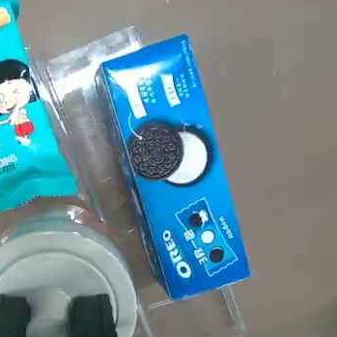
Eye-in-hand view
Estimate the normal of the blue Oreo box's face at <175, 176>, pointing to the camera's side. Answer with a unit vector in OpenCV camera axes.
[0.26, 0.07, -0.96]
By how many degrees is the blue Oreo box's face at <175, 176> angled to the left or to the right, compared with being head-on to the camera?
Right by 16 degrees
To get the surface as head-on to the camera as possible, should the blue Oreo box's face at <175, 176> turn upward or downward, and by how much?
Turn it up by 5 degrees
